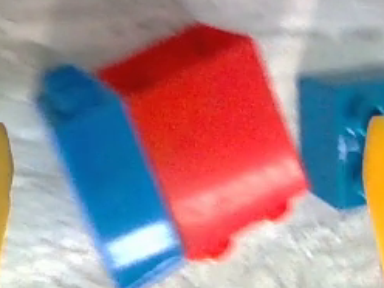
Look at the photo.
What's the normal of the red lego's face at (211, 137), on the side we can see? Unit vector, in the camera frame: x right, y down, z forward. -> [0.37, 0.28, -0.89]
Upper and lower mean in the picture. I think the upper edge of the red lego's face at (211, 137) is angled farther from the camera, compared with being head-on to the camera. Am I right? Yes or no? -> no
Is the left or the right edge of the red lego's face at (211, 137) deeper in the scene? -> right
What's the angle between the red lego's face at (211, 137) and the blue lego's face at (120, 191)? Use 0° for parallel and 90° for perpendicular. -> 1°
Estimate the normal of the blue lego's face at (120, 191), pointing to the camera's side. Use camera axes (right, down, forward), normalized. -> [0.35, 0.28, -0.90]
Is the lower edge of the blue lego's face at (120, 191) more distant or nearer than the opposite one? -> more distant
